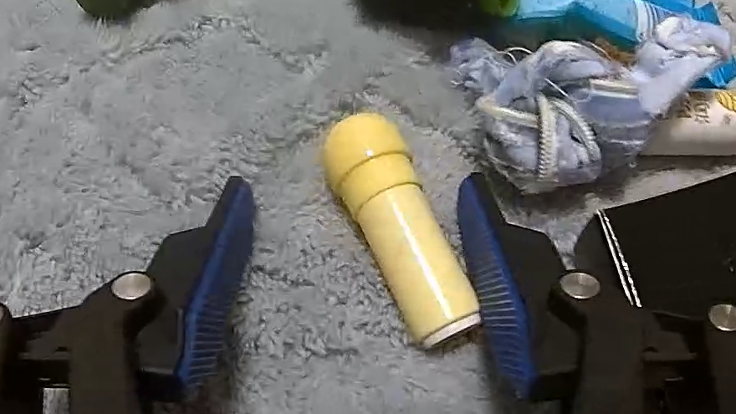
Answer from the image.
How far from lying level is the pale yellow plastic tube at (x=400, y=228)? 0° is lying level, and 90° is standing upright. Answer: 2 degrees
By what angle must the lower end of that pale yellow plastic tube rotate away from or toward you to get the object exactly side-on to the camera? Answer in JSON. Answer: {"turn": "away", "degrees": 16}
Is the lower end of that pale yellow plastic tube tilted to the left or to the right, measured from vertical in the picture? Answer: right
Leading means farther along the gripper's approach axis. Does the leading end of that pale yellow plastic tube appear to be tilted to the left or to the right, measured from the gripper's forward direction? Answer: left
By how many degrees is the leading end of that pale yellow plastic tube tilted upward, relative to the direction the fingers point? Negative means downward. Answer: 37
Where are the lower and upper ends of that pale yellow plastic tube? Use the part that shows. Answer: (x=456, y=336) and (x=346, y=118)
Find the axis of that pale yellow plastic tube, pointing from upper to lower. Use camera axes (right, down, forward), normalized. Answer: (0.41, 0.86, -0.32)
